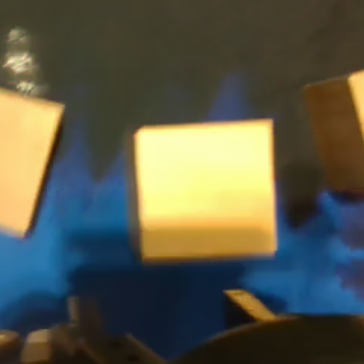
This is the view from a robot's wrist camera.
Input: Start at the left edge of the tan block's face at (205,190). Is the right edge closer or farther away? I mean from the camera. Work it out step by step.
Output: Normal (right, down, forward): (0.21, 0.02, -0.98)
Result: Farther away.
